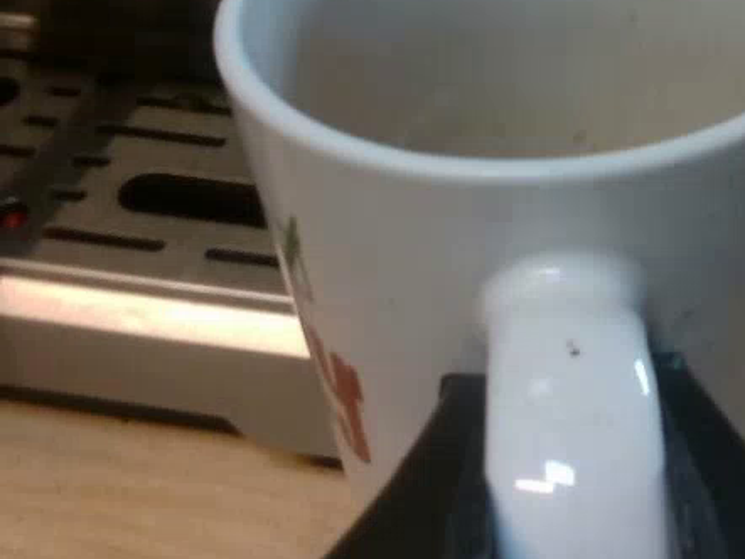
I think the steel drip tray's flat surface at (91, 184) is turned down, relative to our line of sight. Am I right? nope
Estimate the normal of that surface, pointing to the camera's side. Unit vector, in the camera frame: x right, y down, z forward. x=-0.07, y=-0.69, z=-0.72
